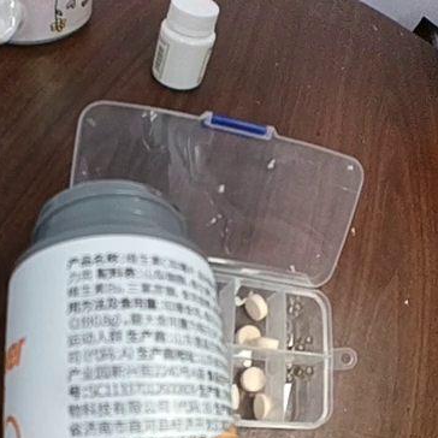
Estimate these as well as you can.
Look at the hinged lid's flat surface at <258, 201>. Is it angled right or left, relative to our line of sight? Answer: Right.
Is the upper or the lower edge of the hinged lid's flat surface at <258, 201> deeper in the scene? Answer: Lower.
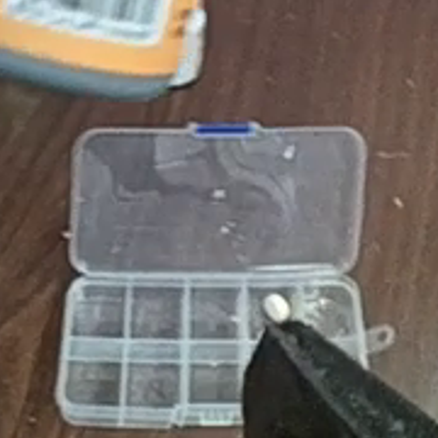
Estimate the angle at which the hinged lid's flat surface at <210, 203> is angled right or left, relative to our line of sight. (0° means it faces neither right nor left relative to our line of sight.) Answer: Right by 7°.
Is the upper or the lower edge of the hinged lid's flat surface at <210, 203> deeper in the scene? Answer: Lower.
